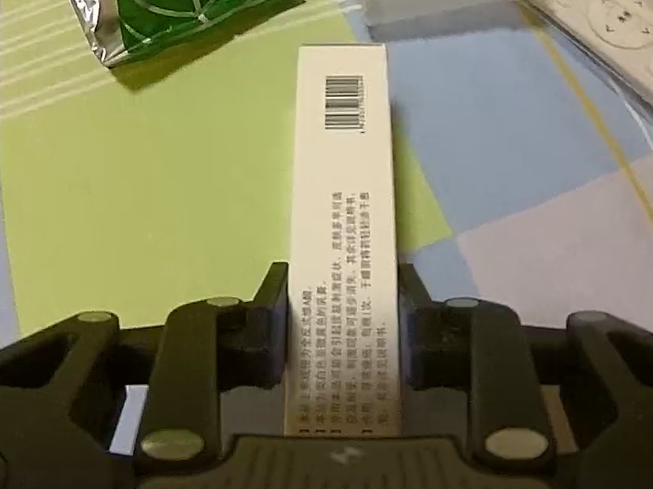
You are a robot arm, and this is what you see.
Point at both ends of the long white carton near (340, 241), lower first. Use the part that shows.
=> (342, 437) and (339, 45)
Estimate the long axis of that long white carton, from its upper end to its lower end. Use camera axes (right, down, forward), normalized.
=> [0.00, 0.93, -0.36]
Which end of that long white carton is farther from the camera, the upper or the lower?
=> upper
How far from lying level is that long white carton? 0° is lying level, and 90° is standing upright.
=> 5°
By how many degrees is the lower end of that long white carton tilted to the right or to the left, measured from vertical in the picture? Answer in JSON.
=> {"direction": "right", "degrees": 1}
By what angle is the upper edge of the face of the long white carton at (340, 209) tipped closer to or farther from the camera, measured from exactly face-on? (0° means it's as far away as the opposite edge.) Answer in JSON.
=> {"direction": "farther", "degrees": 25}
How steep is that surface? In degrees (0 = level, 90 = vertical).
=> 5°
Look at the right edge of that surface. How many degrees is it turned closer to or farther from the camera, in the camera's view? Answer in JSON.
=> {"direction": "none", "degrees": 0}
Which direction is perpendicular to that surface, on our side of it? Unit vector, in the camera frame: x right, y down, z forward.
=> [-0.02, -0.37, -0.93]
